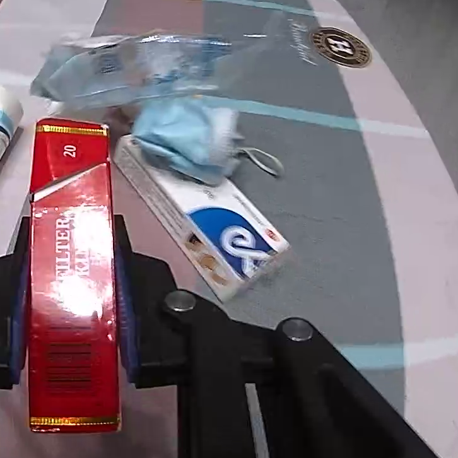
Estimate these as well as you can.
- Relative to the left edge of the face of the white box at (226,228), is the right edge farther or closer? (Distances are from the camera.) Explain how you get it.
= Normal (right, down, forward): [0.21, -0.48, -0.85]
Result: farther
